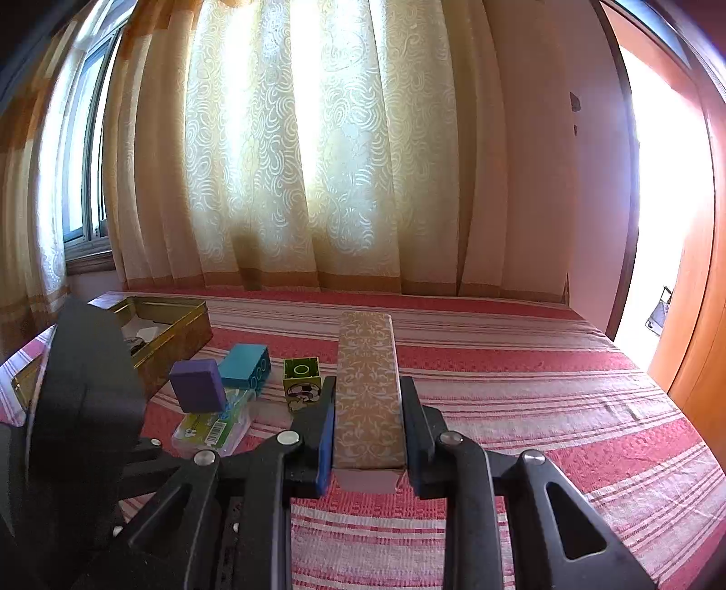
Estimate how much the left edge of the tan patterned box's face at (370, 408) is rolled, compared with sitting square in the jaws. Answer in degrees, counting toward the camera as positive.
-1
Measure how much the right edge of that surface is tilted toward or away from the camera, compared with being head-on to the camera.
0°.
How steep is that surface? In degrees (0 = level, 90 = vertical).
18°.
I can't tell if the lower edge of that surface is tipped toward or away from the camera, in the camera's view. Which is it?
Toward the camera.
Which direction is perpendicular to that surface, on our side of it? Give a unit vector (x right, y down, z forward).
(-0.02, -0.78, -0.62)
